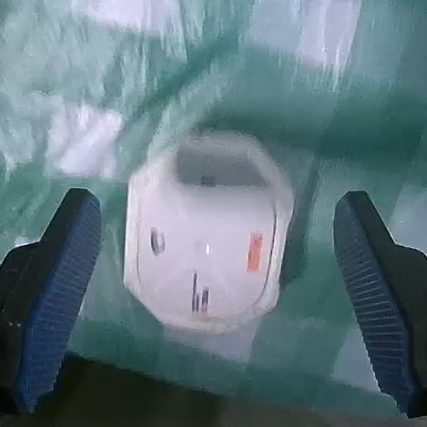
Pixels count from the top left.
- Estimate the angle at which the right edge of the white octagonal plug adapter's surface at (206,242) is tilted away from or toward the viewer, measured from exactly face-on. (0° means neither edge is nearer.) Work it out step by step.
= Normal (right, down, forward): [-0.09, 0.34, -0.94]
Result: toward by 6 degrees
